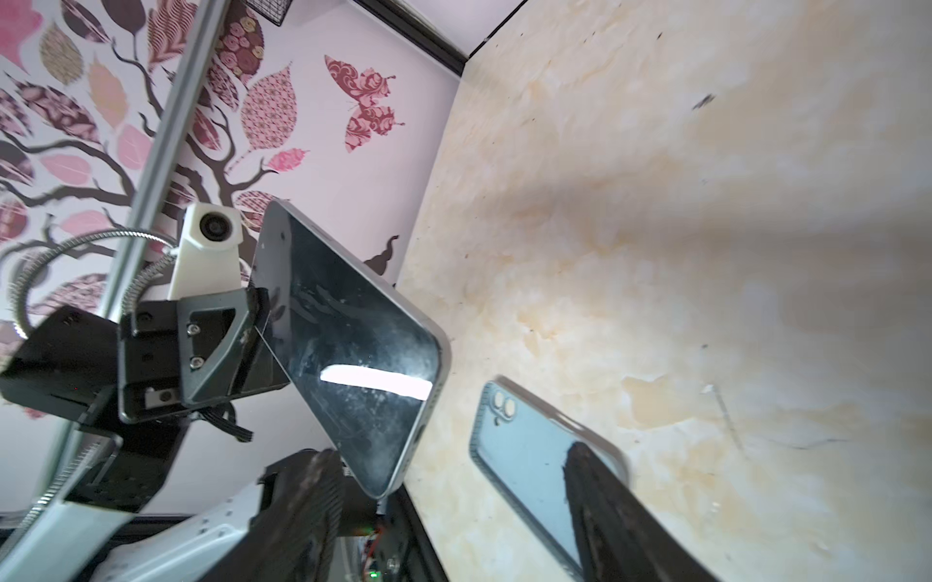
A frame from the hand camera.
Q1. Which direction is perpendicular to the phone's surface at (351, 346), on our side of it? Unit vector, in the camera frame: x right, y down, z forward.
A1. (-0.57, 0.02, -0.82)

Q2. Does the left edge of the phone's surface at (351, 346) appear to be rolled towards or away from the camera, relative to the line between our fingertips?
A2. away

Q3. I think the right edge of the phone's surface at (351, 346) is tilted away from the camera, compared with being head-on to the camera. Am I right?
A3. no

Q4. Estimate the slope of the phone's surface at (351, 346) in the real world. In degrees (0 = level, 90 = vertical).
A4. 29°

